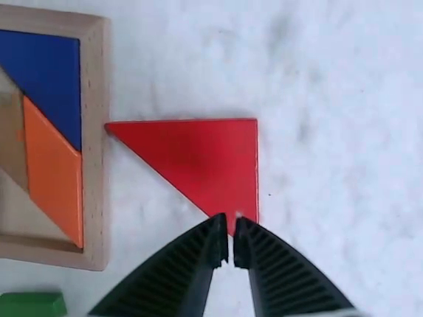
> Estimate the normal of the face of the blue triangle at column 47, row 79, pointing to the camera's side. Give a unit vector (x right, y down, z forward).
(-0.09, 0.21, -0.97)
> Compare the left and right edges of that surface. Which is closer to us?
the right edge
